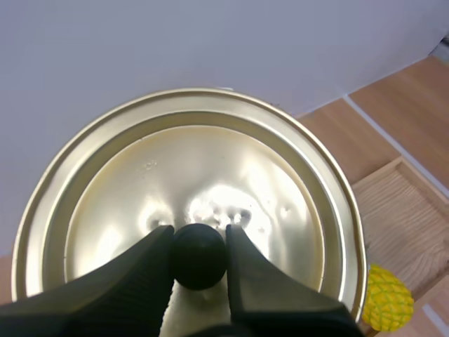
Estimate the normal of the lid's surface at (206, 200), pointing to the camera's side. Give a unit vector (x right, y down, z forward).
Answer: [0.04, -0.13, -0.99]
